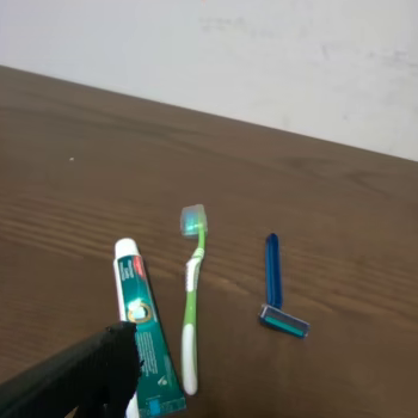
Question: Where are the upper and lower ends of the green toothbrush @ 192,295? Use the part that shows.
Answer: 198,204 and 185,395

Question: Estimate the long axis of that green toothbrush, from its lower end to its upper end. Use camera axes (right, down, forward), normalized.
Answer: [0.01, -0.58, 0.82]

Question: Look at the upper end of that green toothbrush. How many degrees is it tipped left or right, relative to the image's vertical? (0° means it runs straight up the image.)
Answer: Right by 4°

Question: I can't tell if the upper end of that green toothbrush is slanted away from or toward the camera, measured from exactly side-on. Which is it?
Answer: Away

